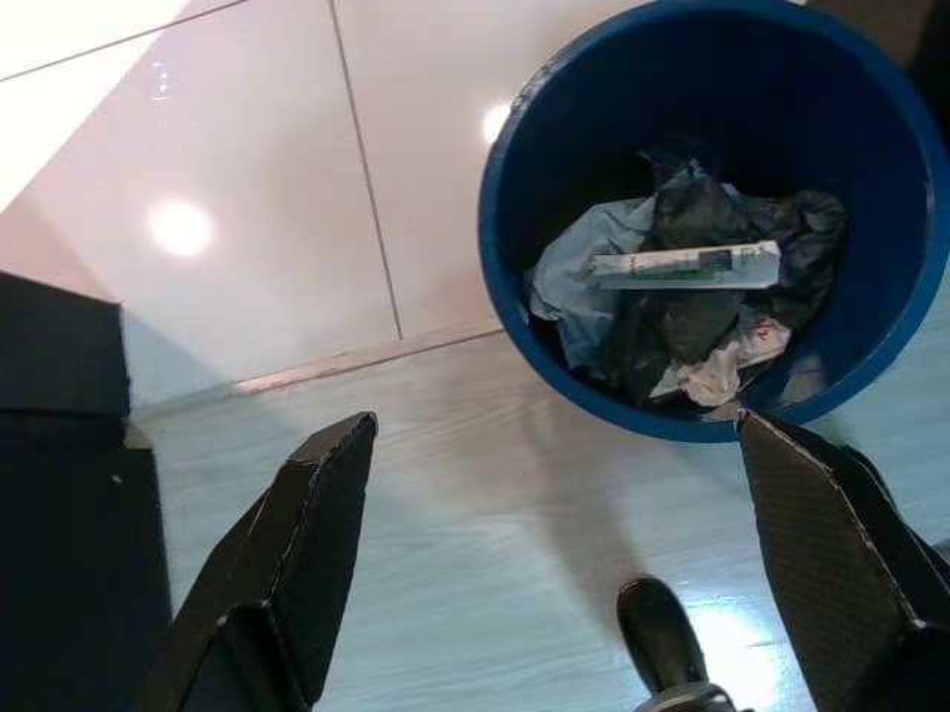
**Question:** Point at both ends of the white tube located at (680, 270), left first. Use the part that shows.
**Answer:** (588, 274) and (781, 265)

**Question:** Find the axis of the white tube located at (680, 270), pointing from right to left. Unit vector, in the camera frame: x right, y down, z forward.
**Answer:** [-0.93, 0.00, 0.38]

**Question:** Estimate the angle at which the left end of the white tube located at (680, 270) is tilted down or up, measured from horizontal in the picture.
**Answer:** 3° down

